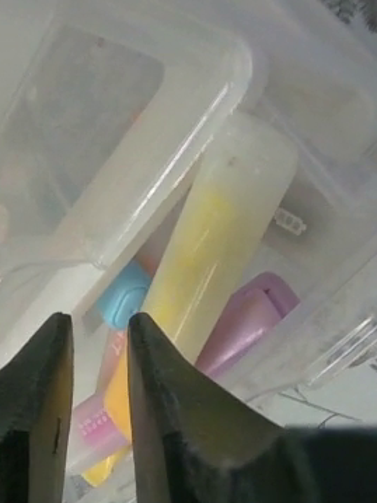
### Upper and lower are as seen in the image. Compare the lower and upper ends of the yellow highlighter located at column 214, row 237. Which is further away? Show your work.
Ends: upper column 267, row 122; lower column 162, row 347
Axis, lower to upper (right, down, forward): (0.35, -0.79, -0.50)
Result: the lower end

